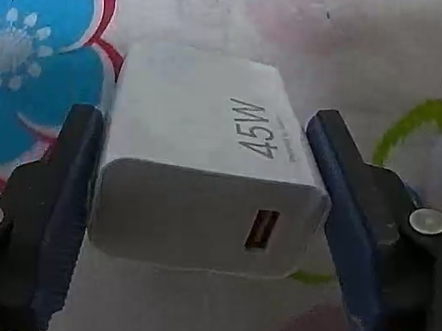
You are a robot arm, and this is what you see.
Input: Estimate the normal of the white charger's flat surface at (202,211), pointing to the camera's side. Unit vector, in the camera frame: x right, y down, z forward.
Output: x=0.06, y=0.56, z=-0.82
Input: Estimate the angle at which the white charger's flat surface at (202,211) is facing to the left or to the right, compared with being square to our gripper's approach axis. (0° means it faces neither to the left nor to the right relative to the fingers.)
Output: Right by 1°
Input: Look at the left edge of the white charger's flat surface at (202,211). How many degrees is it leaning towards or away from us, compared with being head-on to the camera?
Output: Towards by 2°
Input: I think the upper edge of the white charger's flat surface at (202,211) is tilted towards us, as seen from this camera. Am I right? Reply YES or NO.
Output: YES
